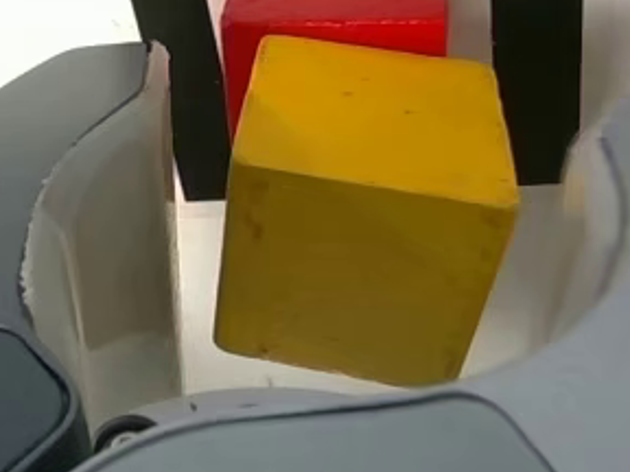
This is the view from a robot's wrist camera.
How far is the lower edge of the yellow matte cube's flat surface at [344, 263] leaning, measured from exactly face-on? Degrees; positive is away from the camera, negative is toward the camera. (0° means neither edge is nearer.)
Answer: 37
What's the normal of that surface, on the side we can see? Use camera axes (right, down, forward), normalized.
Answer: x=-0.14, y=0.57, z=-0.81
